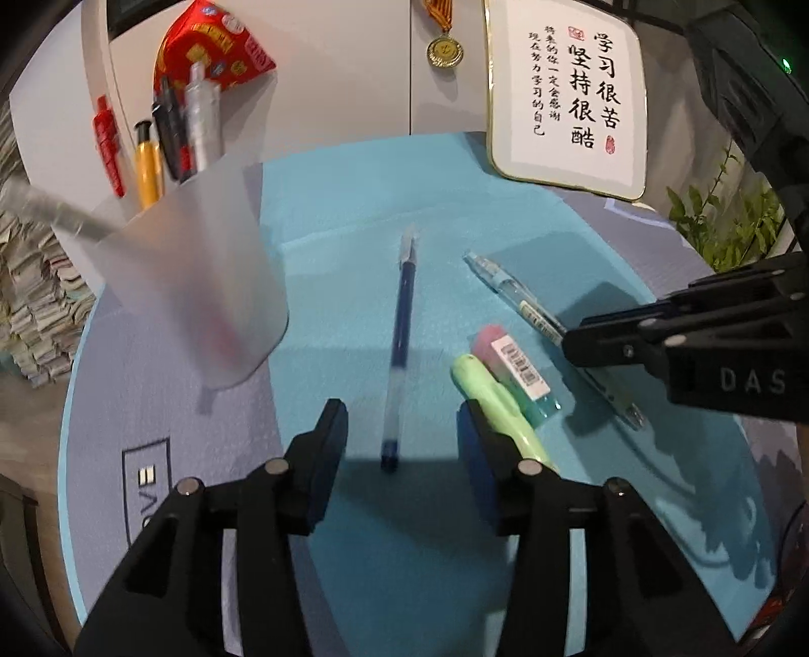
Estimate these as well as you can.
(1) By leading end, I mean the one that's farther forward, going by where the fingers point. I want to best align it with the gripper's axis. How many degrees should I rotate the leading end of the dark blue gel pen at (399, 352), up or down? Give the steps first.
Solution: Ends: upper (411, 231); lower (388, 472)
Axis, lower to upper (right, down, forward): (0.07, -0.82, 0.57)
Fingers: (0.00, -0.26, 0.97)
Result: turn it down by 40 degrees
